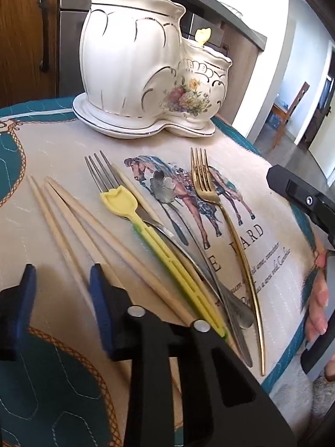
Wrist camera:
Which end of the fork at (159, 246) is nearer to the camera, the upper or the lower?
Lower.
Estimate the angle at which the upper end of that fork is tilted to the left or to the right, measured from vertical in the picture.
Left by 38 degrees.
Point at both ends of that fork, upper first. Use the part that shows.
(82, 159) and (225, 338)
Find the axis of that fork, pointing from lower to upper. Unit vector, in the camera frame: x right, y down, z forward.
x=-0.66, y=-0.72, z=0.22
